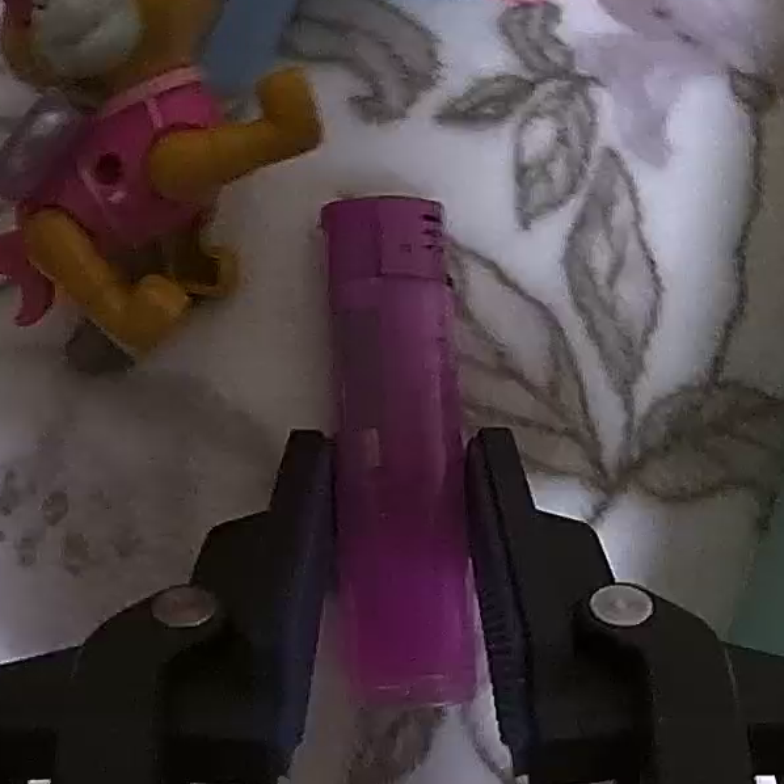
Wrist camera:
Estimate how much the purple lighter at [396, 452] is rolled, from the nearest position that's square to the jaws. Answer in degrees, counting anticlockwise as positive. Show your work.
Ends: upper [377, 196]; lower [416, 706]
Axis, lower to upper (right, down, forward): [-0.07, -0.99, 0.12]
Fingers: [0.00, -0.43, 0.90]
Result: 5
